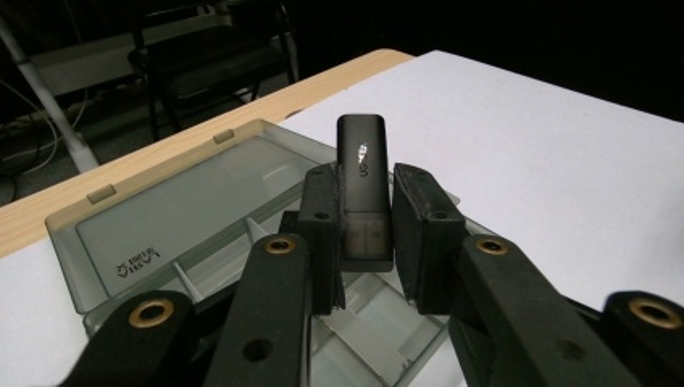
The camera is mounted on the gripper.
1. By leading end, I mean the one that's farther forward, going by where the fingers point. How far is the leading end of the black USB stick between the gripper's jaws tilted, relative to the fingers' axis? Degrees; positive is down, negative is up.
-46
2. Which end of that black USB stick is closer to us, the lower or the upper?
Lower
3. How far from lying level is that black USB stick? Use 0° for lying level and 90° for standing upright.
20°
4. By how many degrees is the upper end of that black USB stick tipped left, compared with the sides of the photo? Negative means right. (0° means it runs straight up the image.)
3
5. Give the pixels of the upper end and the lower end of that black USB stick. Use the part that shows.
x=360, y=114 and x=368, y=272
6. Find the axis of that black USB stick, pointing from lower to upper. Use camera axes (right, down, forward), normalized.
x=-0.02, y=-0.89, z=0.45
